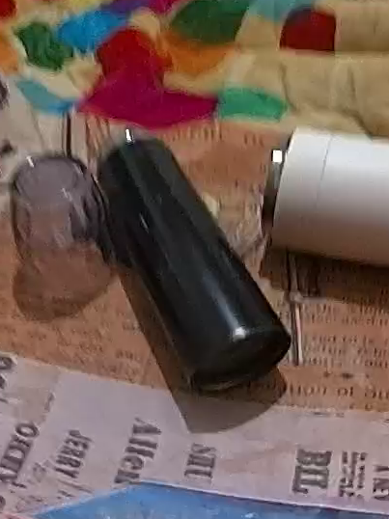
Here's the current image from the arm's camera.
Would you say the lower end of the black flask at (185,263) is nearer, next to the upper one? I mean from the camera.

yes

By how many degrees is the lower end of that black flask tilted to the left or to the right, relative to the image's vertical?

to the right by 29°

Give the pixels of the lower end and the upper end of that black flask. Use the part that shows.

(253,381) and (119,141)

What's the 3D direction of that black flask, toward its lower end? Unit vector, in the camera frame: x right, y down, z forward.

[0.39, 0.70, -0.60]

